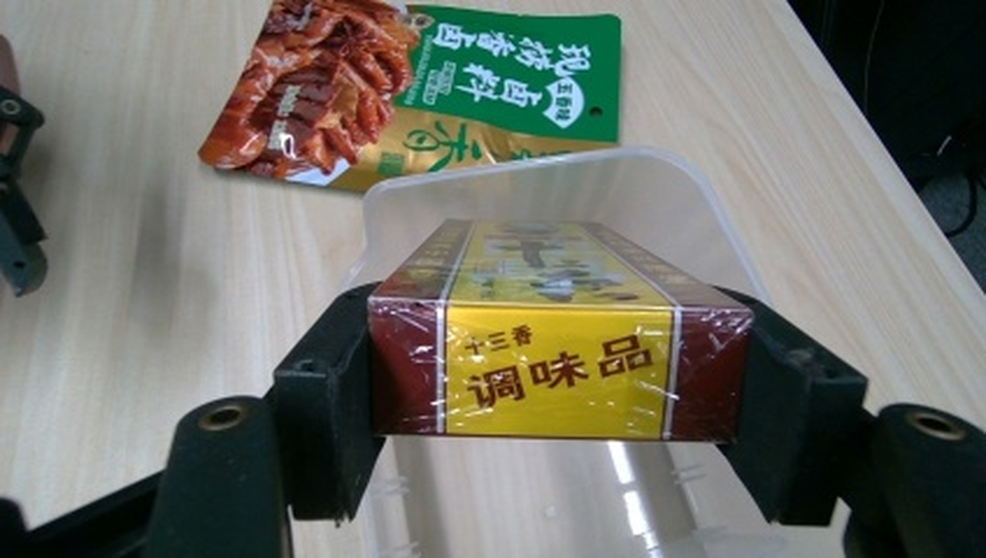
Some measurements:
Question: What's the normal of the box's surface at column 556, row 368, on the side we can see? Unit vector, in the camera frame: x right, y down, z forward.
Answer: (0.01, 0.23, -0.97)

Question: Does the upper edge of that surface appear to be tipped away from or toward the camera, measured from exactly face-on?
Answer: toward

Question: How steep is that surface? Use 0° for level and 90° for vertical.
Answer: 39°

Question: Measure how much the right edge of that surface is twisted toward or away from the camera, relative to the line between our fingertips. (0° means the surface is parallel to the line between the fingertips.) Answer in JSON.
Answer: {"direction": "none", "degrees": 0}

